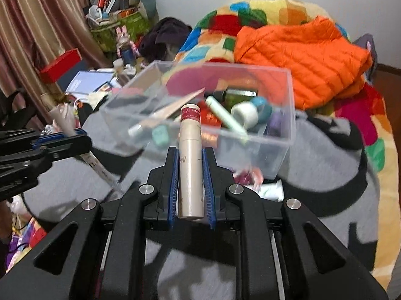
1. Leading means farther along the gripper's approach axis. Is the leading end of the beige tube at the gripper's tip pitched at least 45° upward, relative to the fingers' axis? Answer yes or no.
no
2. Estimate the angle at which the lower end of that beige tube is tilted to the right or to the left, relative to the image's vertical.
to the right by 1°
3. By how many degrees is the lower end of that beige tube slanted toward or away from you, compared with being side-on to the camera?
toward me by 32°
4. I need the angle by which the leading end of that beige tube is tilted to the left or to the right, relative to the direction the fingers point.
0°
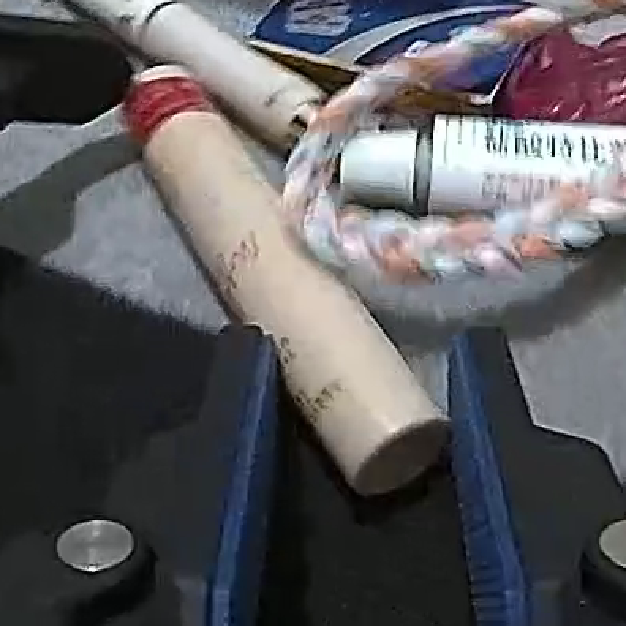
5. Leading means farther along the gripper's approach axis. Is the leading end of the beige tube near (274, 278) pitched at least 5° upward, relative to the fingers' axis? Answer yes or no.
yes
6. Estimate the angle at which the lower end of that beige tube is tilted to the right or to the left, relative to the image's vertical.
to the right by 34°
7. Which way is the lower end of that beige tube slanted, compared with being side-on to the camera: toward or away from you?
toward me
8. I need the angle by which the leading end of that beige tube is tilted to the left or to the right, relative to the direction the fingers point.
to the left by 33°
